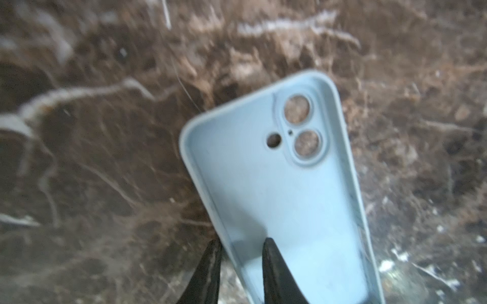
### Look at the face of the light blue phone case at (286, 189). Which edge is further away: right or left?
the right edge

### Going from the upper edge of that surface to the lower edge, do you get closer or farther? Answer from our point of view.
farther

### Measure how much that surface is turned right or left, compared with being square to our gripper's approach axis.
3 deg right

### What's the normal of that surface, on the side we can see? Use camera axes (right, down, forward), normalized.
[0.08, 0.18, -0.98]

